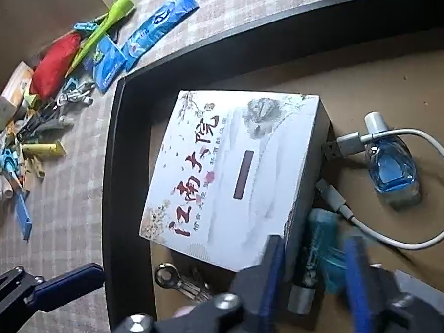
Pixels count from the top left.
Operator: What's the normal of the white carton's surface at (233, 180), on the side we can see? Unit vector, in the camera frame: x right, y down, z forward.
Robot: [-0.50, -0.28, -0.82]
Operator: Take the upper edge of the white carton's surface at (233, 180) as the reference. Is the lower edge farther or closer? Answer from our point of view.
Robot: closer
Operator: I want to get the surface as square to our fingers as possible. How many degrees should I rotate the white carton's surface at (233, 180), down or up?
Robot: turn it down by 31 degrees
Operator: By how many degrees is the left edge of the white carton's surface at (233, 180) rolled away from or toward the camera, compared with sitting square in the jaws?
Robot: away from the camera by 14 degrees
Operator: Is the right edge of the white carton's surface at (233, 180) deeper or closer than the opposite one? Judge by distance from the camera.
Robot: closer
